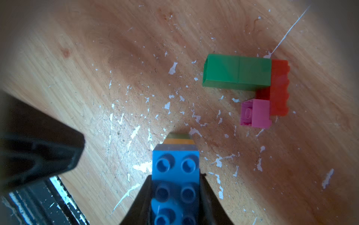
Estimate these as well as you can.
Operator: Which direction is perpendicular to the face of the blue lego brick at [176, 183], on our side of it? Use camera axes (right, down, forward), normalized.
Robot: x=0.03, y=-0.09, z=-1.00
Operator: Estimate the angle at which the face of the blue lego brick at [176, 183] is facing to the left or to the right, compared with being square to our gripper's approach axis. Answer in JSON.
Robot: {"direction": "right", "degrees": 1}
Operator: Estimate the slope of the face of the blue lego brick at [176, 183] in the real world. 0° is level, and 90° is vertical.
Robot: 3 deg.
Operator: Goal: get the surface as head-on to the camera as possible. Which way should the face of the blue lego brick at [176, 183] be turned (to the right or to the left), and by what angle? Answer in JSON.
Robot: {"turn": "none", "degrees": 0}
